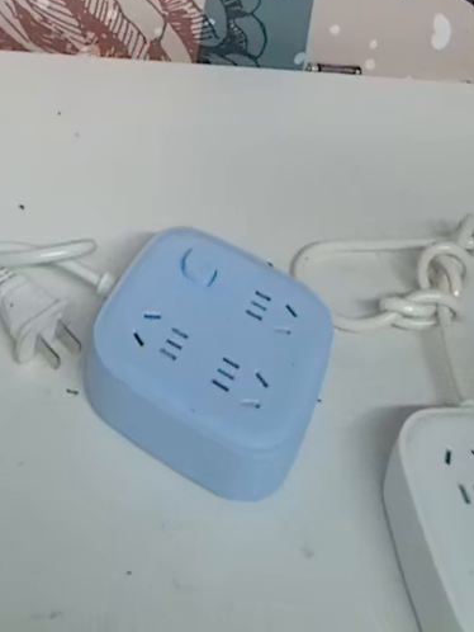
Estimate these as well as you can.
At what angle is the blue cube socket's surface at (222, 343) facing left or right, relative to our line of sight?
right by 16°

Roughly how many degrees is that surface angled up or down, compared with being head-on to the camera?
up by 42°

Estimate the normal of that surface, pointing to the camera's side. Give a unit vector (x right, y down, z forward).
x=0.21, y=-0.68, z=-0.71

